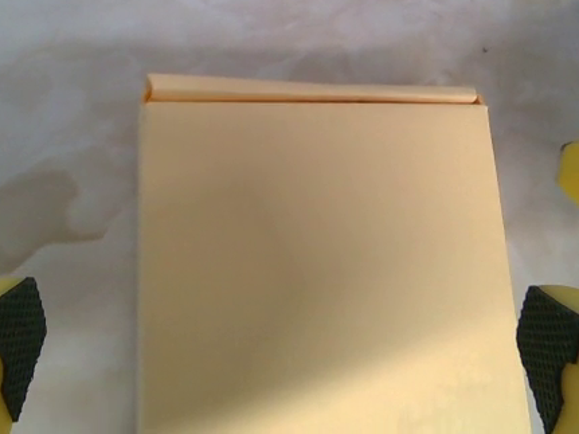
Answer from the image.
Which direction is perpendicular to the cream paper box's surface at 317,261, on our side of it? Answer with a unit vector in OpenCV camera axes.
(0.28, -0.04, -0.96)
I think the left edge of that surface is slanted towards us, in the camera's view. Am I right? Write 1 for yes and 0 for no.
1
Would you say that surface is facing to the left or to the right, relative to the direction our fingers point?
To the right
